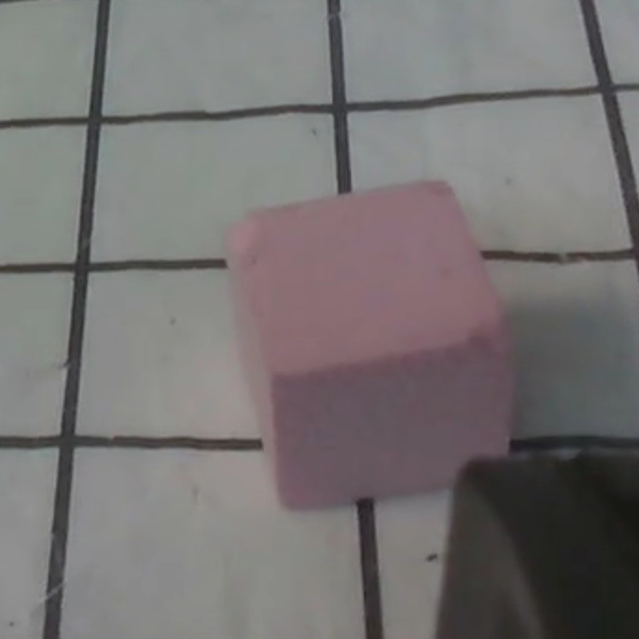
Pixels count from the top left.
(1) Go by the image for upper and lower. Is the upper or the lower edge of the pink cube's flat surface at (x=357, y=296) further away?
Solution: upper
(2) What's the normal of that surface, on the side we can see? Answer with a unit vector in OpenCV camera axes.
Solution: [-0.02, -0.61, -0.79]
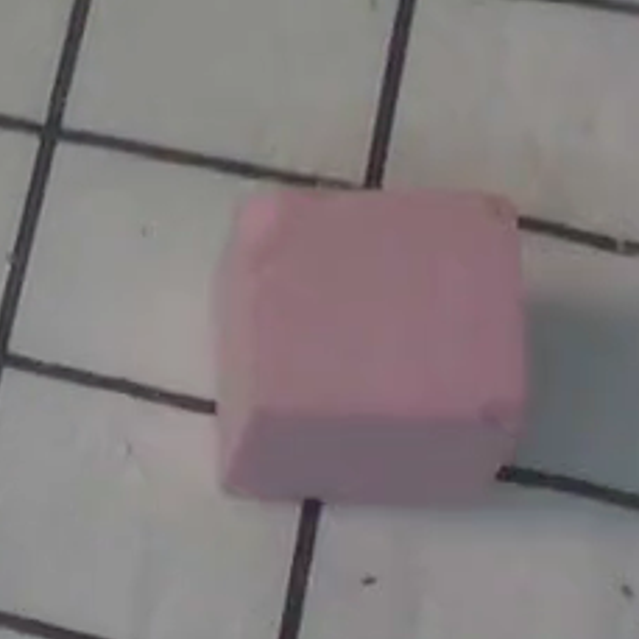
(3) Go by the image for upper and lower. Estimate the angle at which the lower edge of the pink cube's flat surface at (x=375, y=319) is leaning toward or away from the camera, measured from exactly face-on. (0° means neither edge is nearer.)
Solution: 22 deg toward
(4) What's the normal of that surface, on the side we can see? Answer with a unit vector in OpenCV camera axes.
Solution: [0.15, -0.37, -0.92]
